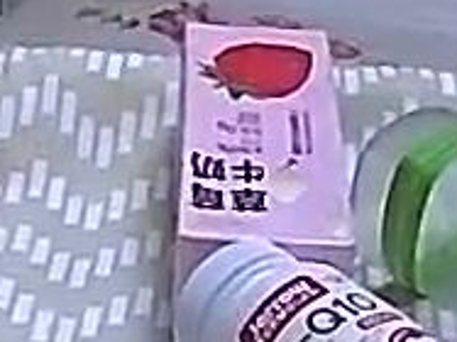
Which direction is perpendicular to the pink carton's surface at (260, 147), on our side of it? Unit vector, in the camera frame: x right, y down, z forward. (0.08, -0.82, -0.57)
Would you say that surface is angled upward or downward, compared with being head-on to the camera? up
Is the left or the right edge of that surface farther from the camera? right
